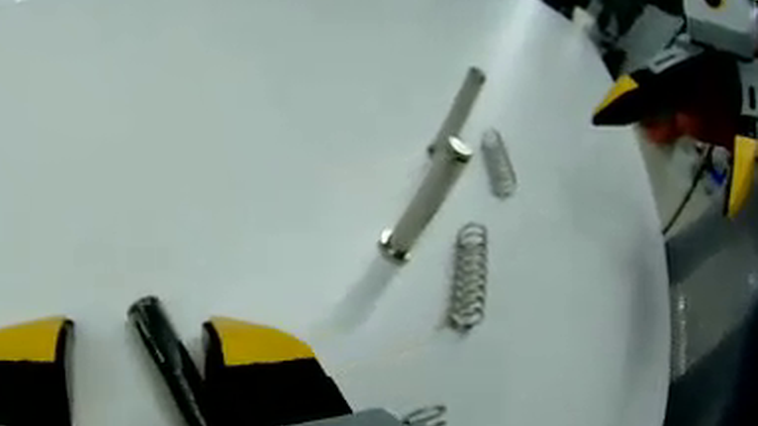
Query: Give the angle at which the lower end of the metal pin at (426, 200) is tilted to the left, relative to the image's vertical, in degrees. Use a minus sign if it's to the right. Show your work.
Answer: Ends: lower (387, 257); upper (461, 141)
Result: 32
